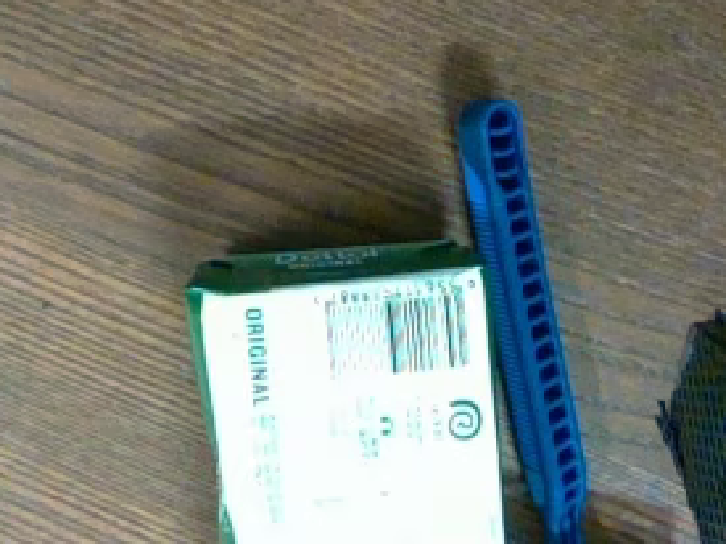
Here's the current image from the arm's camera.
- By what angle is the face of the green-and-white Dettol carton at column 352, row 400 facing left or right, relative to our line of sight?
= 7 deg right
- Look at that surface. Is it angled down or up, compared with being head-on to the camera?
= down
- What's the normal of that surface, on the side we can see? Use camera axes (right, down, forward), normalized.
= (0.14, 0.22, -0.97)
